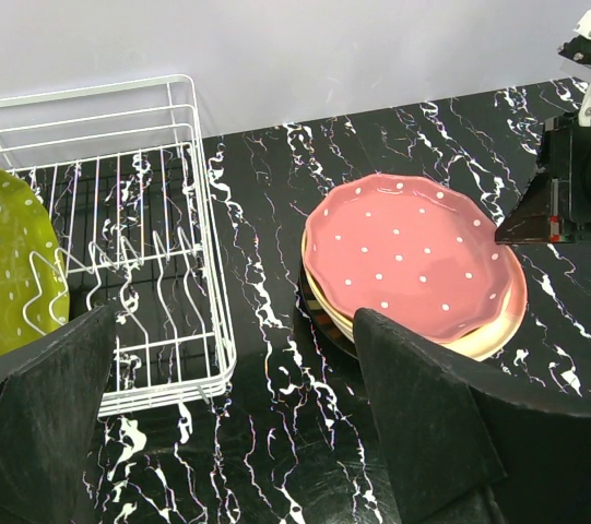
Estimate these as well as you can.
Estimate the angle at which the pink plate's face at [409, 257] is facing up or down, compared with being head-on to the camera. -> 34 deg up.
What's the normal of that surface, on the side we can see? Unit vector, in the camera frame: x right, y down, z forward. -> [0.07, -0.53, -0.84]
